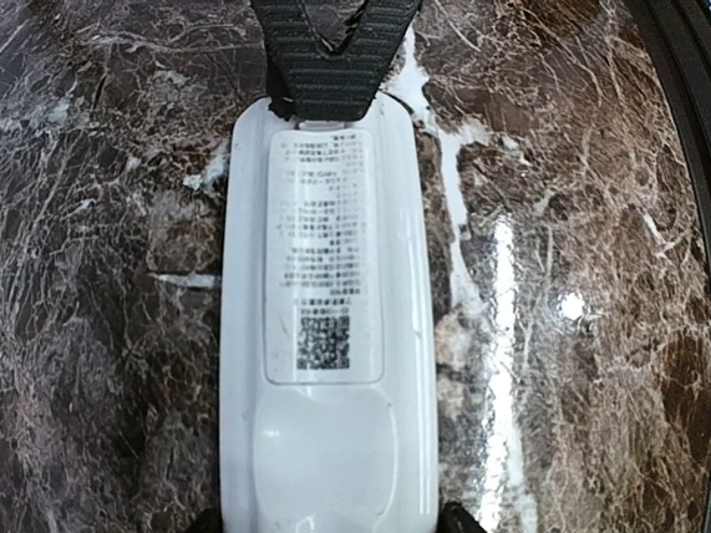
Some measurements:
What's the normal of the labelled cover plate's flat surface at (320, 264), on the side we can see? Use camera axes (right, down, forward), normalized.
(-0.02, -0.22, -0.97)

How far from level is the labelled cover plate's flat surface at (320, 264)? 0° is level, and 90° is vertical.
6 deg.

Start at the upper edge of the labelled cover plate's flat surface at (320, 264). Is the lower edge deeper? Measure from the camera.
No.

